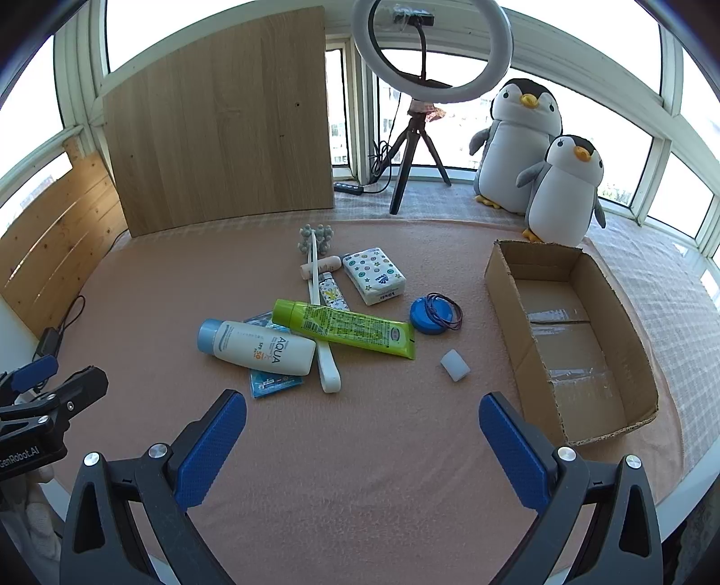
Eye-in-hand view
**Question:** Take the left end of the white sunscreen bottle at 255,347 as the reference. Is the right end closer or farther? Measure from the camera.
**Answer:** Closer

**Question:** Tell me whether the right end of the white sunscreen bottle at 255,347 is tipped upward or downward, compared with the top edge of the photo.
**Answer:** Down

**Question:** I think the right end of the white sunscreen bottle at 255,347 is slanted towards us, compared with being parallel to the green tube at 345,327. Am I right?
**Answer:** Yep

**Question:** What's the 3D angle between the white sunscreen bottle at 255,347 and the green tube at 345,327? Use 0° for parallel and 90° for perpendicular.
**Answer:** 20°

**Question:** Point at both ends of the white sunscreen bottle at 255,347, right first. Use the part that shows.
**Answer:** 312,360 and 198,333

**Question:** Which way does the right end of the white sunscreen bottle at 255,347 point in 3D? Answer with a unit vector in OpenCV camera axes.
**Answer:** x=0.98, y=0.13, z=-0.17

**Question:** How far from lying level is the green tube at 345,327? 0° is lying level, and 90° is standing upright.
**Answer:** 19°

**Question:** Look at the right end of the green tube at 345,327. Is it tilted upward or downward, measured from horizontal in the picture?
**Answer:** Down

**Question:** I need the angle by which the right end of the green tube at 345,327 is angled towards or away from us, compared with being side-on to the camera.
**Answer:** Away by 8°

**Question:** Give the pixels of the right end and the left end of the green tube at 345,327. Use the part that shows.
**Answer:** 417,343 and 273,310

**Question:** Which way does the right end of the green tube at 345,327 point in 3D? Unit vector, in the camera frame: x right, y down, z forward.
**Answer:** x=0.96, y=0.24, z=0.16

